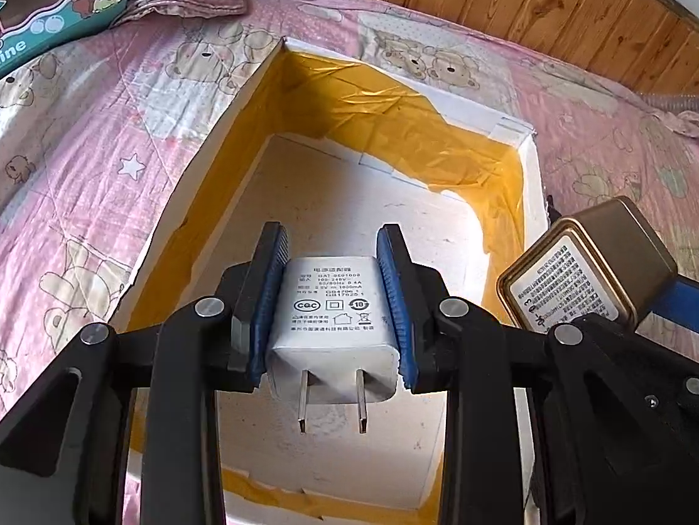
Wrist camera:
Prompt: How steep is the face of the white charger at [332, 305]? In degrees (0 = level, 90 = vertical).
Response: 36 degrees

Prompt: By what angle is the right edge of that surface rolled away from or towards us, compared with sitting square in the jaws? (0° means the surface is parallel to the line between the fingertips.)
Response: 2 degrees towards

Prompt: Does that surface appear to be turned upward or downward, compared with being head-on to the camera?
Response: up

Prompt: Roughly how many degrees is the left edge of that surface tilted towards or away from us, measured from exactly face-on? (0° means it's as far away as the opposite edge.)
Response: 3 degrees away

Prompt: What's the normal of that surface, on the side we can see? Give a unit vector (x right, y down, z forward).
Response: (-0.01, -0.83, -0.56)

